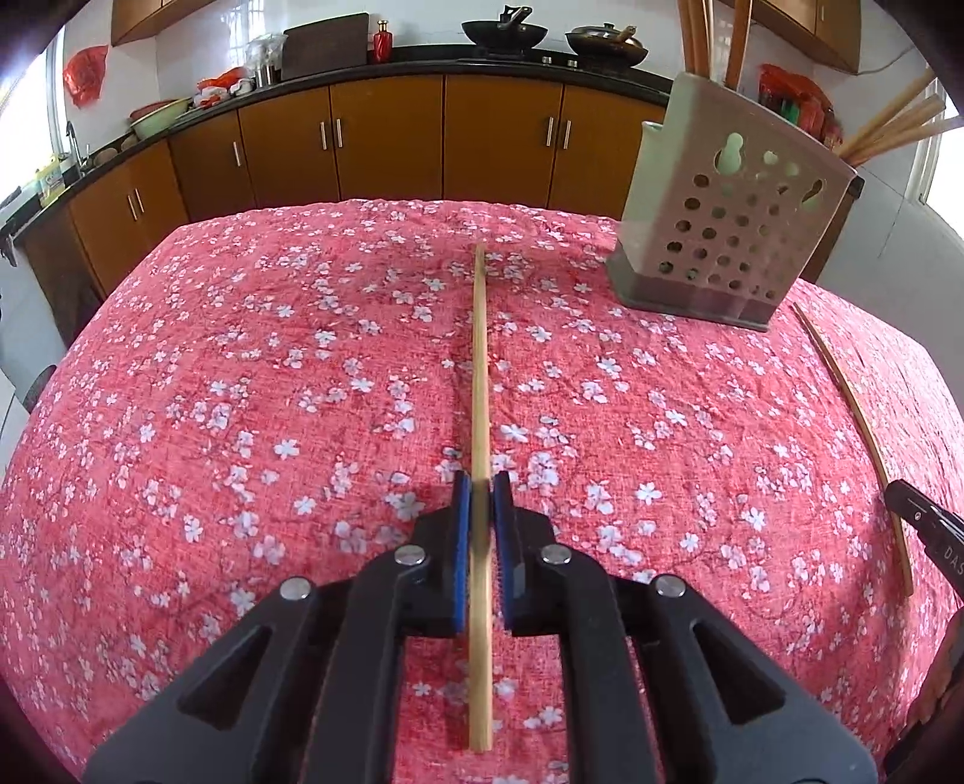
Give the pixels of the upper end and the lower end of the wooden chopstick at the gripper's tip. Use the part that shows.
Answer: (479, 243) and (480, 752)
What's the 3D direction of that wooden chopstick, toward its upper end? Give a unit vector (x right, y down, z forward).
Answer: (0.00, -0.78, 0.63)
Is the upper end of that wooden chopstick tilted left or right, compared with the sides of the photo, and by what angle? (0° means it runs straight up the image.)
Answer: 0 degrees
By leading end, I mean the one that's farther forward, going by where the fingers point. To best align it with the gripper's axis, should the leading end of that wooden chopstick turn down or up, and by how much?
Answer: Turn it down by 36 degrees
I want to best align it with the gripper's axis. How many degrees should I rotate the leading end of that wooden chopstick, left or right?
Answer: 0 degrees
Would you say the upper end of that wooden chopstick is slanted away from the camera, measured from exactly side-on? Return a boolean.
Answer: True
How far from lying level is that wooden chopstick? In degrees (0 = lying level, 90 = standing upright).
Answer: 0 degrees
